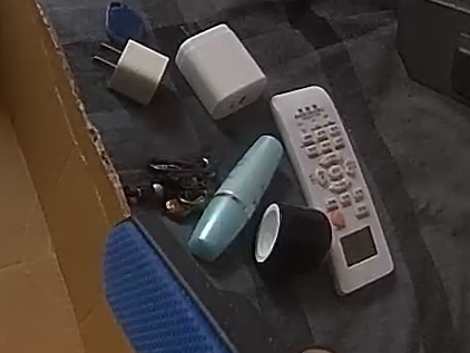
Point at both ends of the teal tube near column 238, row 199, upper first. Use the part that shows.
column 275, row 137 and column 198, row 259
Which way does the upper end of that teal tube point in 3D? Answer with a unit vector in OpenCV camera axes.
(0.46, -0.69, 0.56)
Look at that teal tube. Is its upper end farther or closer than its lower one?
Farther.
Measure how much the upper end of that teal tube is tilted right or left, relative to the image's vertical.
32° right.
